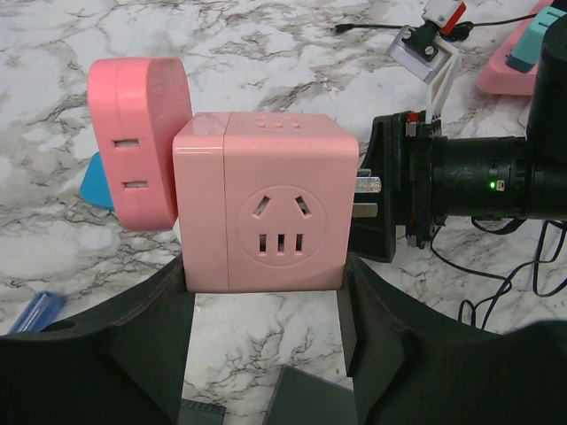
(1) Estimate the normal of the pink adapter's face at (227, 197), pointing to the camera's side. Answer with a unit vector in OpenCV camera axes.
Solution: [0.12, 0.43, -0.90]
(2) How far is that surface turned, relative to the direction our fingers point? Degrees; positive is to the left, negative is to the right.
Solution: -8
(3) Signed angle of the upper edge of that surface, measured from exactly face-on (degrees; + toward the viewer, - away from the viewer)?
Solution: 23
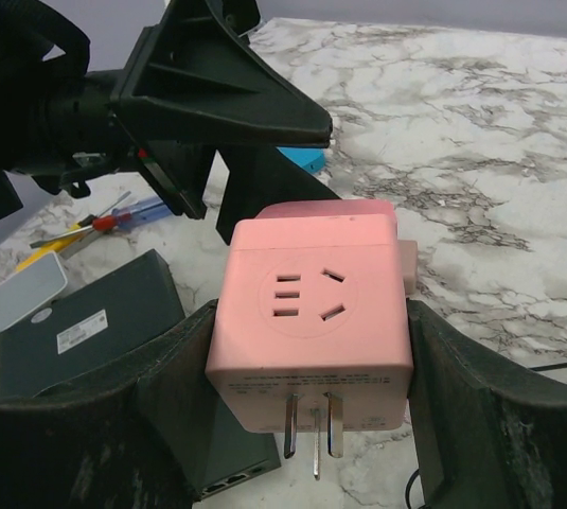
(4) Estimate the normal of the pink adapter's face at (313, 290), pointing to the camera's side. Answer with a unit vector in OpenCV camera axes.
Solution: [-0.15, -0.64, -0.75]
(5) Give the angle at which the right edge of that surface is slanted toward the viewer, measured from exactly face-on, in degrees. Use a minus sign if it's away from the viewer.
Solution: 7
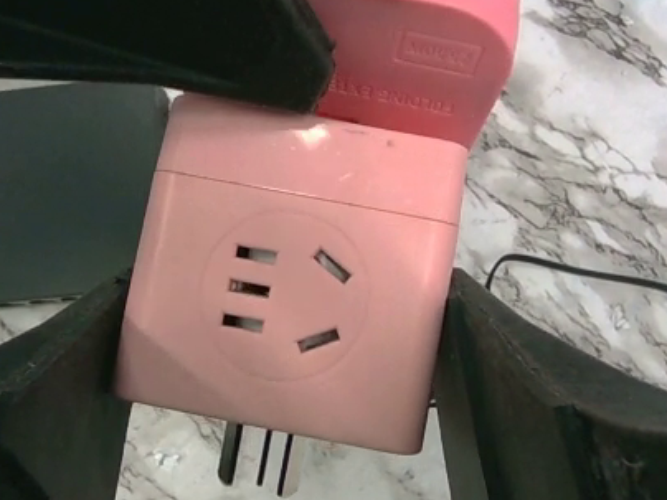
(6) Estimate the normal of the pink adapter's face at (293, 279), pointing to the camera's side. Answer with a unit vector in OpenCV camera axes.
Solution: [0.00, 0.01, -1.00]
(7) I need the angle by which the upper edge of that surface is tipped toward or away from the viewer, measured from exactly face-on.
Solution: 3° toward
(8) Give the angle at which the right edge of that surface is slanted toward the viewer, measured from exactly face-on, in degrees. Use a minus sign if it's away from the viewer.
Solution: 3
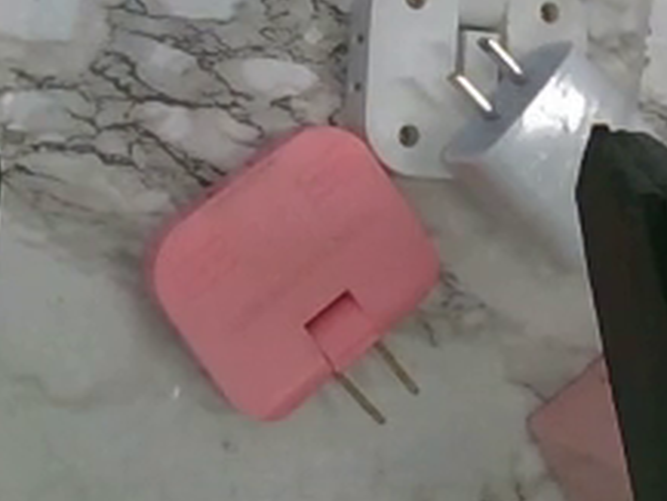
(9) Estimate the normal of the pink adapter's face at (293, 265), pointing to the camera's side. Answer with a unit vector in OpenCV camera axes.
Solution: [0.35, 0.11, -0.93]
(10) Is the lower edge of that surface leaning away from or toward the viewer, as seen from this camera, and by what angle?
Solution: 7° away
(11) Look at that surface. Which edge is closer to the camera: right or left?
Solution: left
